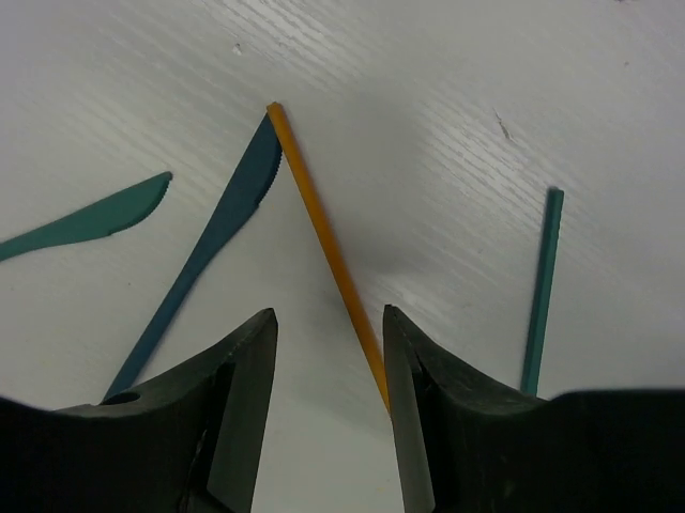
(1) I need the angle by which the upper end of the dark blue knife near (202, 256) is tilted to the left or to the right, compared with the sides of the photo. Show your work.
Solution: Ends: upper (285, 128); lower (110, 400)
Result: right by 33°
